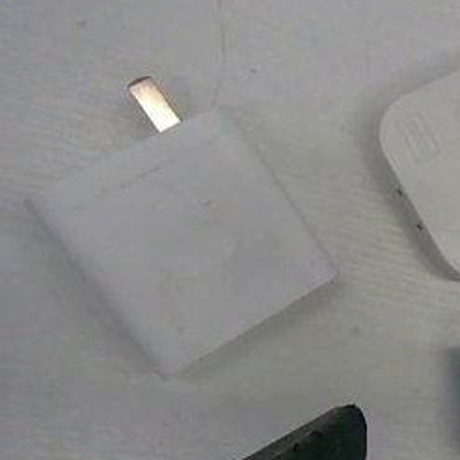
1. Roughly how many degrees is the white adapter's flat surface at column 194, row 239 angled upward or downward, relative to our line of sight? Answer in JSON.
{"direction": "up", "degrees": 5}
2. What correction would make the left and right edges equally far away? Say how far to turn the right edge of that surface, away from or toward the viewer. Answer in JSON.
{"turn": "away", "degrees": 3}
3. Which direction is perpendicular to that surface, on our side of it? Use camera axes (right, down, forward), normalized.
[-0.02, -0.10, -0.99]
